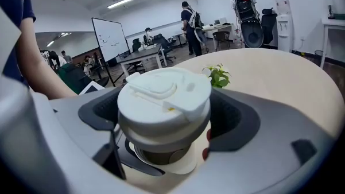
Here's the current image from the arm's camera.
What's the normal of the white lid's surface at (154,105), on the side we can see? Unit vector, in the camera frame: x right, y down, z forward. x=-0.06, y=-0.43, z=-0.90
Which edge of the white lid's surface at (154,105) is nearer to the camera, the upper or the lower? the lower edge
